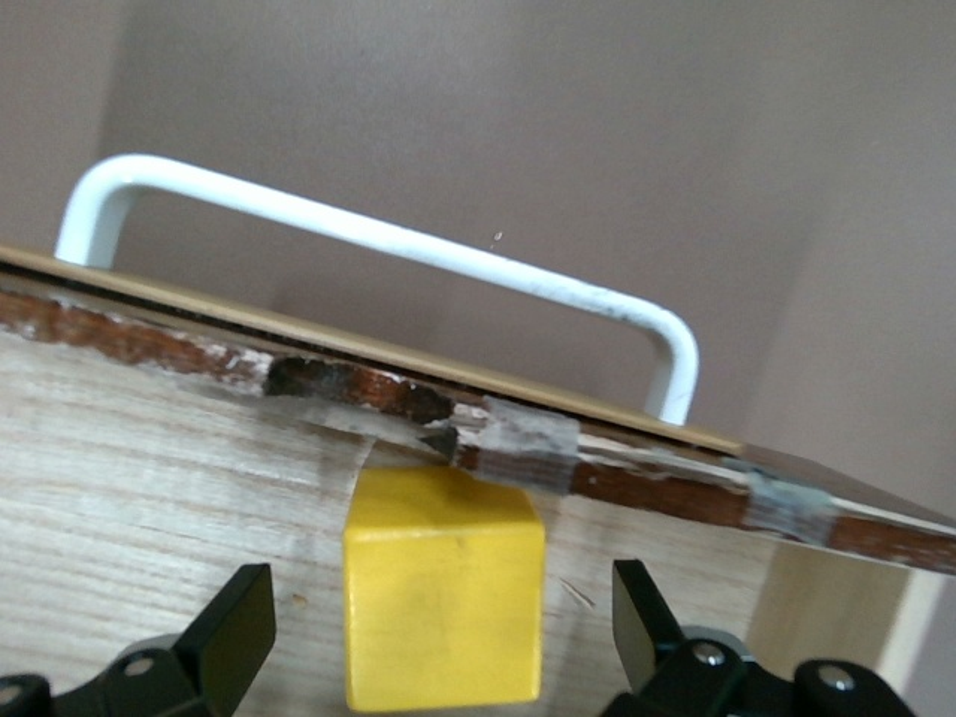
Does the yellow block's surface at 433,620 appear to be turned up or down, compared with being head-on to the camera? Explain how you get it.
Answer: Normal (right, down, forward): [0.11, 0.13, -0.99]
Result: Down.
